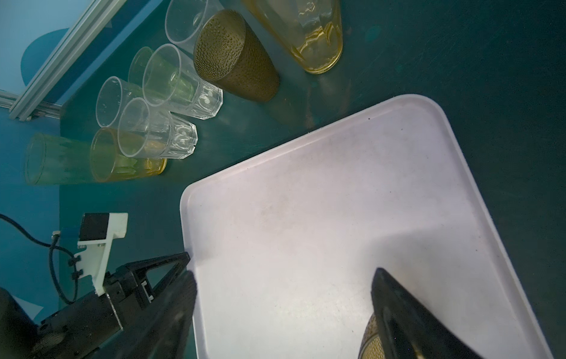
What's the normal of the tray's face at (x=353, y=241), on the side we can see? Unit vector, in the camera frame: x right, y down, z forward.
x=-0.41, y=-0.07, z=-0.91
